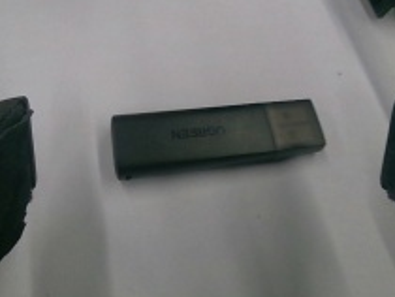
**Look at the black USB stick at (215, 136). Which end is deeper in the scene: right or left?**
The right end

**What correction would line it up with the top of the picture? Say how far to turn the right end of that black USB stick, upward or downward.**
Turn it 6 deg downward

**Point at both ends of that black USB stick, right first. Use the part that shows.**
(322, 124) and (112, 147)

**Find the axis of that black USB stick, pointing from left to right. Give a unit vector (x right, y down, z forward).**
(0.98, -0.12, 0.19)

